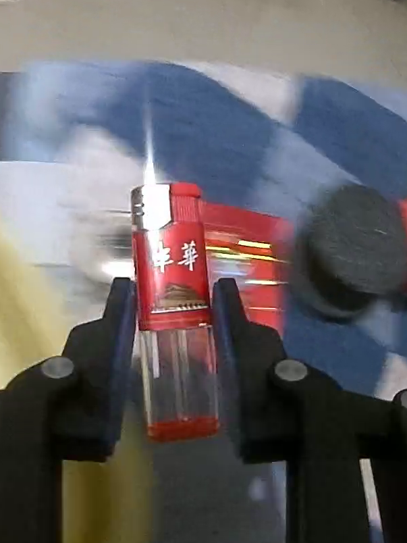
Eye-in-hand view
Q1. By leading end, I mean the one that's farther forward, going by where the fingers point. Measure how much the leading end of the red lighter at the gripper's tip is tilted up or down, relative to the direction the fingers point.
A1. Up by 57°.

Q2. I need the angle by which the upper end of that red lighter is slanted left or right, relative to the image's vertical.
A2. Left by 5°.

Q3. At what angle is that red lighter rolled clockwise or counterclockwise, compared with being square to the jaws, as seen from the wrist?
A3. Counterclockwise by 6°.

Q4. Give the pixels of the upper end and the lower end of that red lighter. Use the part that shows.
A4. <163, 183> and <185, 439>

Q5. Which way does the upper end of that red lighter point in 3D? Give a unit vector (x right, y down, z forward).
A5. (-0.10, -0.99, 0.10)

